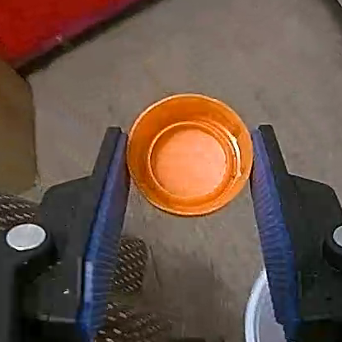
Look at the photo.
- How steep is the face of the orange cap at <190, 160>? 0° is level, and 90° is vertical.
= 33 degrees.
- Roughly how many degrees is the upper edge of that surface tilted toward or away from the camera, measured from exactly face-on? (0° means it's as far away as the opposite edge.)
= 2 degrees away.
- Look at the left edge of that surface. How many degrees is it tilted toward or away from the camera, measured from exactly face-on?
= 3 degrees away.
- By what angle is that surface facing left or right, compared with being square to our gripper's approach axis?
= 4 degrees left.
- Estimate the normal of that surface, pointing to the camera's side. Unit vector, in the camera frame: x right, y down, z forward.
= (-0.09, -0.01, -1.00)
